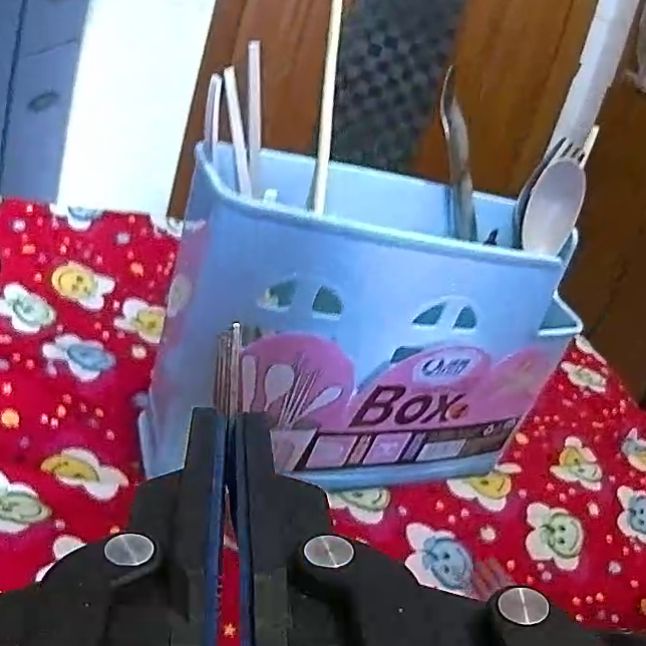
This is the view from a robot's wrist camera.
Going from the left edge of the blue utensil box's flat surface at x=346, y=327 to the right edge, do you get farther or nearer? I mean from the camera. farther
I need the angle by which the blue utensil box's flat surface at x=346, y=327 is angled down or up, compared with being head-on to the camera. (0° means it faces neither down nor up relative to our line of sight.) down by 34 degrees
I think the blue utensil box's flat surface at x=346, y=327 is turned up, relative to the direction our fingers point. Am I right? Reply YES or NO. NO
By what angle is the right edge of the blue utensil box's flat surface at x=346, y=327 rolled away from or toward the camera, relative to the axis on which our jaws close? away by 7 degrees
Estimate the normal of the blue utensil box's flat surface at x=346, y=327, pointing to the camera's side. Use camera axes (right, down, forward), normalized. [0.25, 0.53, -0.81]
